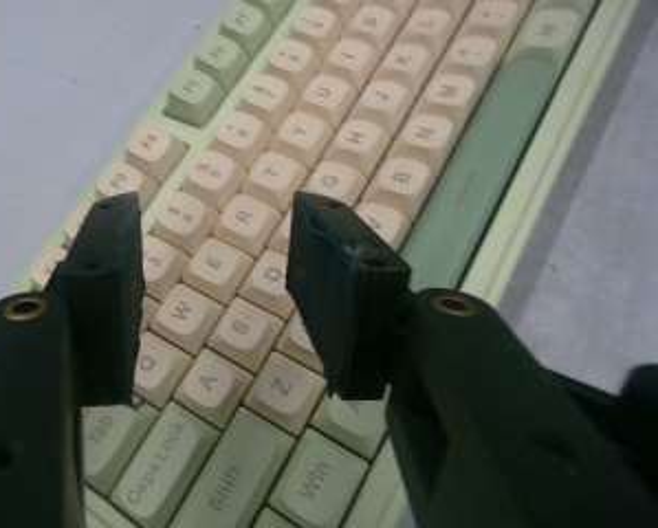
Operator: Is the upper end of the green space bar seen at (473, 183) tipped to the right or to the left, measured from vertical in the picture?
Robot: Right
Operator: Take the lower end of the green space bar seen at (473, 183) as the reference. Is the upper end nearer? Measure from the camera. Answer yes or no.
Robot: No
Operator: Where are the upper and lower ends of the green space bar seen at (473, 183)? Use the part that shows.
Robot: (539, 56) and (417, 291)
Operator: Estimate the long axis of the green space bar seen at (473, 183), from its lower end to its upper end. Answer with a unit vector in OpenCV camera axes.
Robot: (0.45, -0.80, 0.39)
